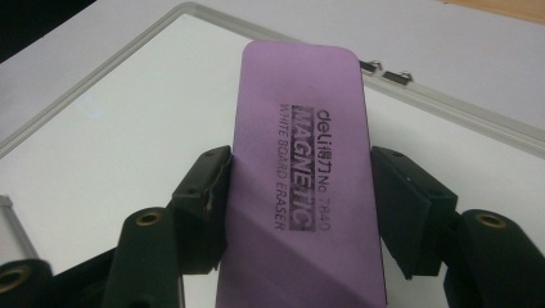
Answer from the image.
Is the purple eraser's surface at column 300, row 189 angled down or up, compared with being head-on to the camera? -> Up
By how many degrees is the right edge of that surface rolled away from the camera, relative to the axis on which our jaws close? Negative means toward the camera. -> 1
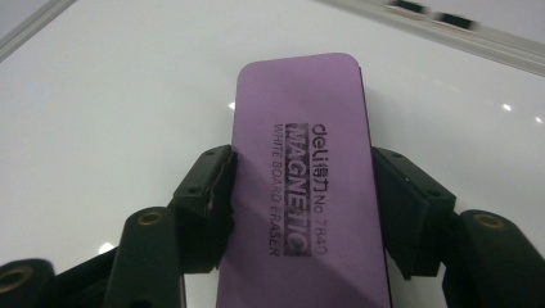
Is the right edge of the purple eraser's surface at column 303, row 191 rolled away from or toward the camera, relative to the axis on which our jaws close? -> Toward
